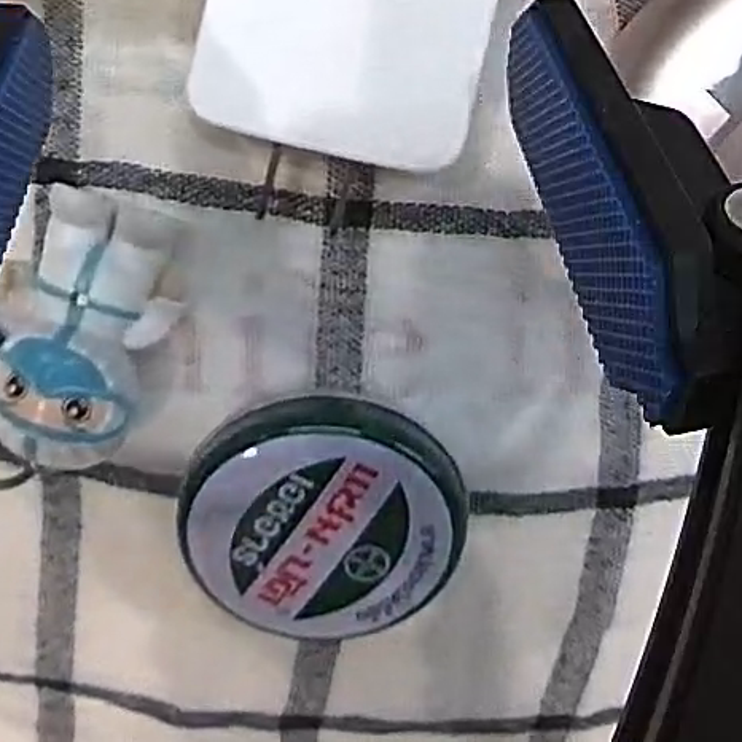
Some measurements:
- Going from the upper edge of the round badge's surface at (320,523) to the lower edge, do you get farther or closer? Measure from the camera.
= farther
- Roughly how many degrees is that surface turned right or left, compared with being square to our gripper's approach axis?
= left by 6°
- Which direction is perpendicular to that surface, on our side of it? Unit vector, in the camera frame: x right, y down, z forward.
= (0.01, 0.32, -0.95)
